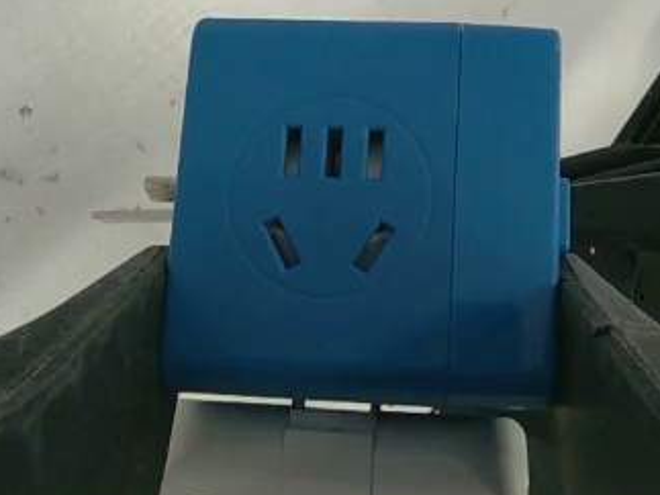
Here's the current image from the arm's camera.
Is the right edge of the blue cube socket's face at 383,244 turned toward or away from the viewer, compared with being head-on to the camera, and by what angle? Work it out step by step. Normal (right, down, forward): (-0.12, -0.21, -0.97)
Result: 4 deg toward
